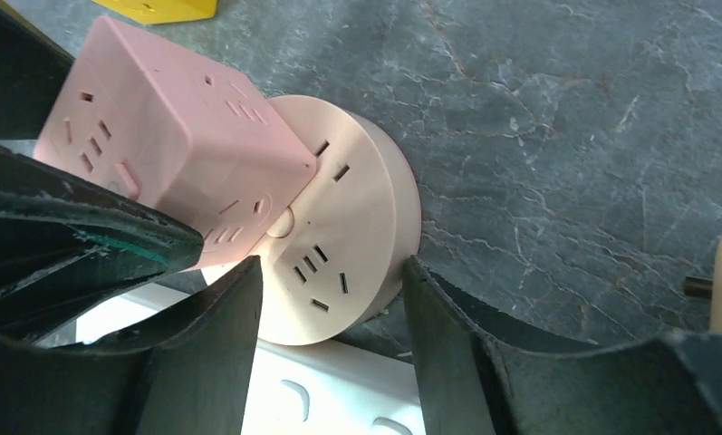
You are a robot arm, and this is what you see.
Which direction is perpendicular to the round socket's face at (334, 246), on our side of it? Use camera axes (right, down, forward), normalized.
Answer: x=-0.44, y=0.00, z=-0.90
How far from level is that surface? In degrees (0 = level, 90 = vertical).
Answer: 0°
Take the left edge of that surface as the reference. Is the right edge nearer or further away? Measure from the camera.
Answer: nearer
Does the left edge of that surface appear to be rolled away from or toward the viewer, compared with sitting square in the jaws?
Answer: away
